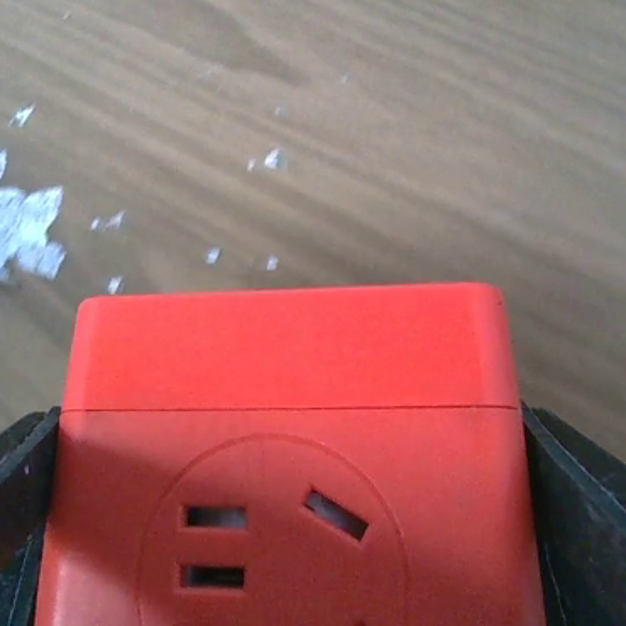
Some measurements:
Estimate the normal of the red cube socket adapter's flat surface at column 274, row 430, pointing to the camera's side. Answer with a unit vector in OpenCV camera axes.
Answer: x=-0.10, y=-0.28, z=-0.95
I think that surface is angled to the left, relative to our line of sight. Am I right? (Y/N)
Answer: Y
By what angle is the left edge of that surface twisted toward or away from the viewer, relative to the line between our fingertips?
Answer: 8° away from the viewer
